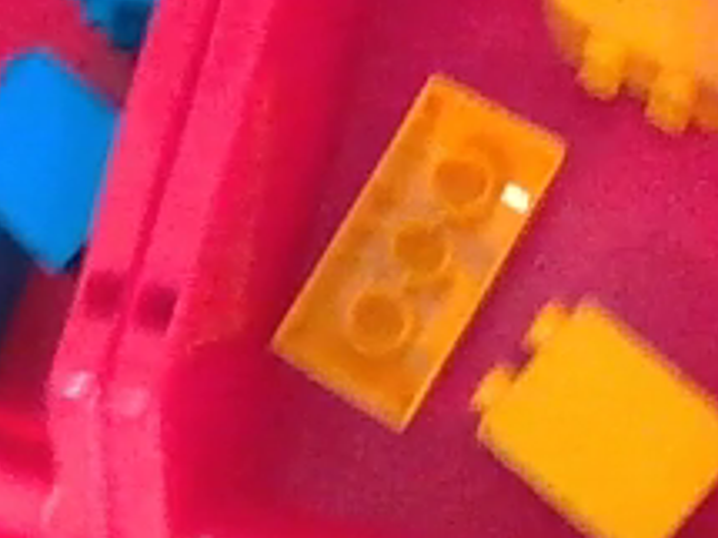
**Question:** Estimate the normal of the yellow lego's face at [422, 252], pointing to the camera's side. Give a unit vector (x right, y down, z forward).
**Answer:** x=-0.15, y=-0.15, z=-0.98

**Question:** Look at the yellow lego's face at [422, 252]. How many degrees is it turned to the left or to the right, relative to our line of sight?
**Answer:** to the left by 6°

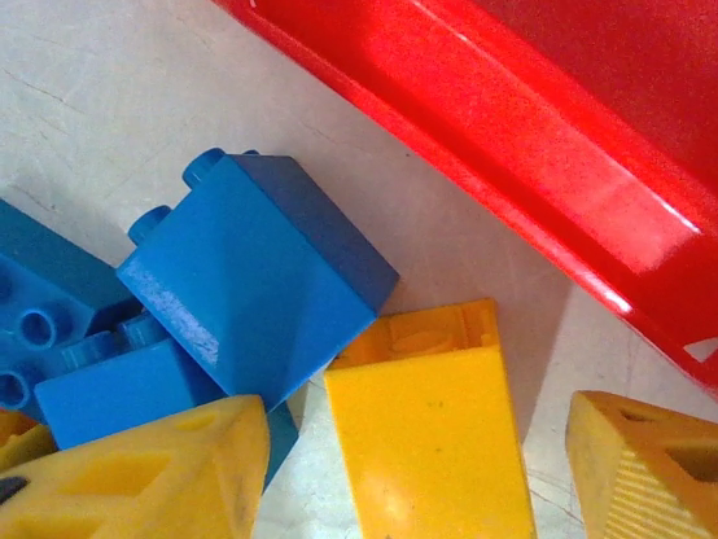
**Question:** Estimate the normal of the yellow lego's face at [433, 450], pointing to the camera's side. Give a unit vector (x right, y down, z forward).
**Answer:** x=-0.21, y=0.21, z=-0.95

